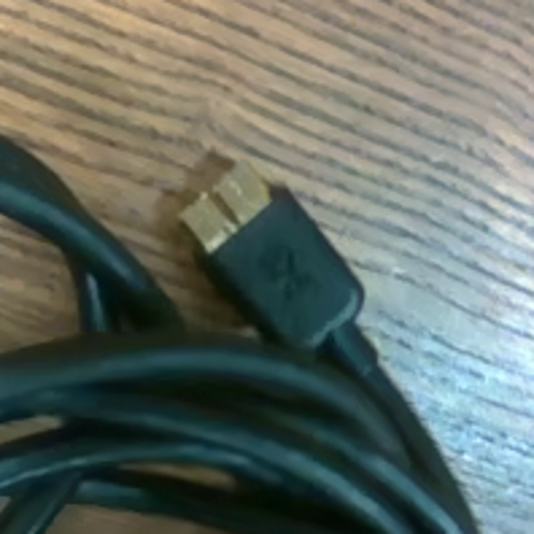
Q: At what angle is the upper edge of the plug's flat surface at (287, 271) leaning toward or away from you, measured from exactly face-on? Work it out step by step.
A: Normal (right, down, forward): x=0.22, y=0.04, z=-0.97
Result: Toward me by 2°.
